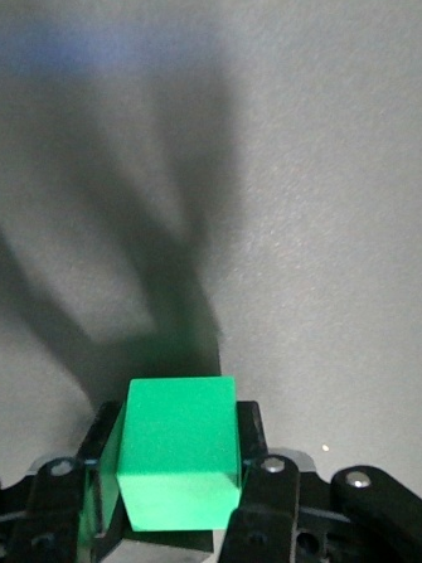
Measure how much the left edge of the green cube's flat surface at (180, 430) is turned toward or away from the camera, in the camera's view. 3 deg away from the camera
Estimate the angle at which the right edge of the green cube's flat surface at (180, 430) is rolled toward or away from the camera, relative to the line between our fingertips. 1 deg away from the camera
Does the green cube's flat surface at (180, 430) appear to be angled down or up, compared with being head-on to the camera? up
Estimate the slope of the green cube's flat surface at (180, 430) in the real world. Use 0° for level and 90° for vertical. 85 deg
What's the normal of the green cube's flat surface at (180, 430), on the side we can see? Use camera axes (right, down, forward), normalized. [0.00, -0.77, -0.64]
